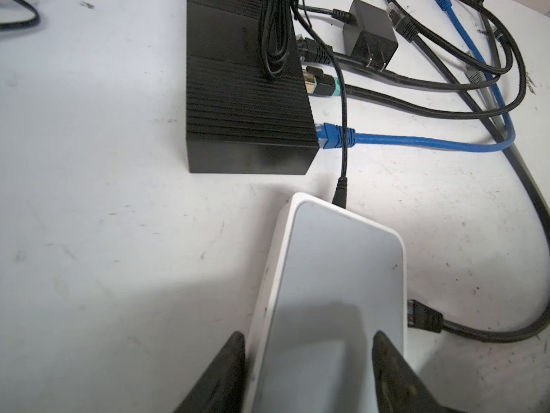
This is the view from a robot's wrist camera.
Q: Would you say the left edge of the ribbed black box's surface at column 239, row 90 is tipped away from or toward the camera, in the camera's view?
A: toward
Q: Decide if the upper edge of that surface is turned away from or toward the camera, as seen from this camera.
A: away
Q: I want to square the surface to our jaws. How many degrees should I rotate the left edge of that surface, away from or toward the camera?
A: turn it away from the camera by 20 deg
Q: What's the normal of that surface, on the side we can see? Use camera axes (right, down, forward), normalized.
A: [0.23, -0.39, -0.89]
